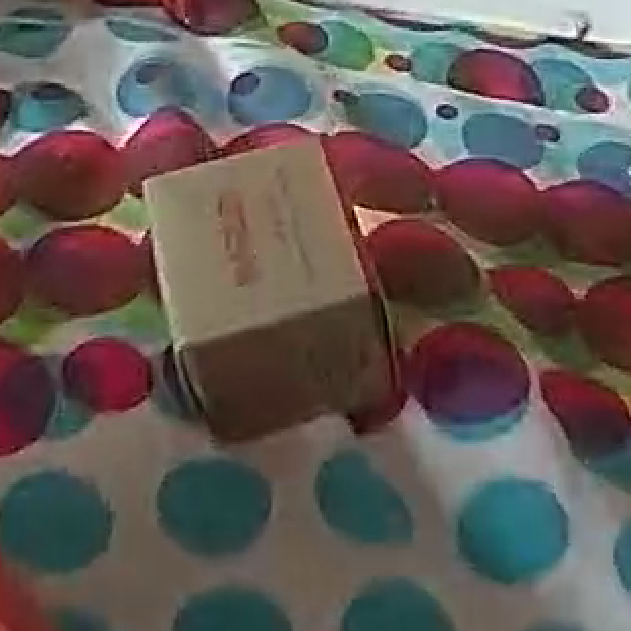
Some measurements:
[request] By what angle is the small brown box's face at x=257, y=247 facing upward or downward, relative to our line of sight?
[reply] 34 degrees up
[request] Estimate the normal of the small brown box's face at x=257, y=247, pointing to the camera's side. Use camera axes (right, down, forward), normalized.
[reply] [-0.15, -0.50, -0.85]
